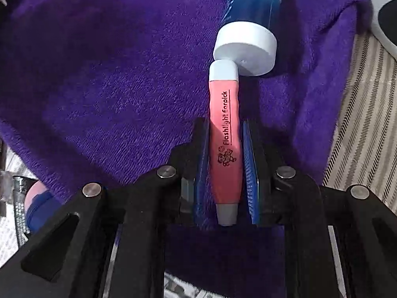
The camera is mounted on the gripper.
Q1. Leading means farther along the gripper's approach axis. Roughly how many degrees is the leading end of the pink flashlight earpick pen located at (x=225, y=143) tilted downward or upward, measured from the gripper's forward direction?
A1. 50 degrees upward

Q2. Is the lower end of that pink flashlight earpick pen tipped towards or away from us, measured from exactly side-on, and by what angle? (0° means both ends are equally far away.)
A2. 7 degrees towards us

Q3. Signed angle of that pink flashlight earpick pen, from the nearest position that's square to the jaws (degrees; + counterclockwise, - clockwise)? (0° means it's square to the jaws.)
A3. 3

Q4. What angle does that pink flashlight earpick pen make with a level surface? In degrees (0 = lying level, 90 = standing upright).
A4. 5 degrees

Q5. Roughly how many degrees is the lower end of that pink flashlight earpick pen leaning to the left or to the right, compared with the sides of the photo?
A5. 2 degrees to the right

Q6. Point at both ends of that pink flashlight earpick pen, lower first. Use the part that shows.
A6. (x=228, y=225) and (x=221, y=59)

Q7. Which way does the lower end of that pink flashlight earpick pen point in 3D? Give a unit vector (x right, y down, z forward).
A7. x=0.01, y=1.00, z=-0.08

